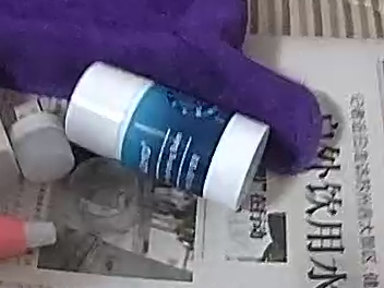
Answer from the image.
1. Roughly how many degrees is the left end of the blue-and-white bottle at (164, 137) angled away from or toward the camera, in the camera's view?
13 degrees away from the camera
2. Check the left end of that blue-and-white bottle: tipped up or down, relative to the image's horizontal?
up
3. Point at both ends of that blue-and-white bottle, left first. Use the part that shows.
(69, 94) and (260, 177)
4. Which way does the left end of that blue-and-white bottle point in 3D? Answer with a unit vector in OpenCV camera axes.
(-0.90, -0.39, 0.18)
